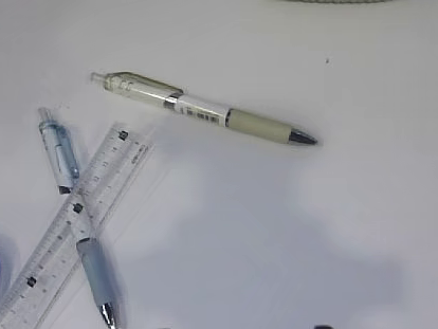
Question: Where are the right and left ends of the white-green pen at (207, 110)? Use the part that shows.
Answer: (316, 144) and (91, 74)

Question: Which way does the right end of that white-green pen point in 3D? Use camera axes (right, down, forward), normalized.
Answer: (0.90, 0.30, -0.31)

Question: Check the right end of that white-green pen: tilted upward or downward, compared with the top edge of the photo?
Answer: down

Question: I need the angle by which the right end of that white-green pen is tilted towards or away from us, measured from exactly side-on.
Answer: towards by 22°

